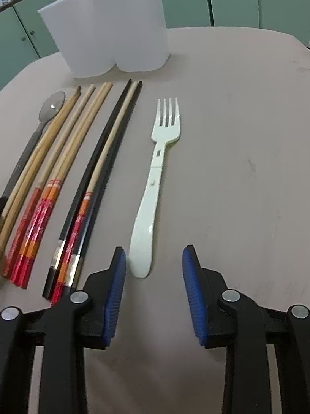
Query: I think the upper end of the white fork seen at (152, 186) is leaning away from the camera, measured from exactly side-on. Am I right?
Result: yes
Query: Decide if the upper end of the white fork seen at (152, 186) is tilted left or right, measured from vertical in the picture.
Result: right
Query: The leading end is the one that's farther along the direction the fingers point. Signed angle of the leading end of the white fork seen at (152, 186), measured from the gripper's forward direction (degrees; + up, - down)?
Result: 44
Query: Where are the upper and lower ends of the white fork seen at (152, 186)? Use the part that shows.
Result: (172, 97) and (133, 276)
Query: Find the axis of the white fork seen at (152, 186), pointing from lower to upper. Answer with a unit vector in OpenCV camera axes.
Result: [0.18, -0.87, 0.46]
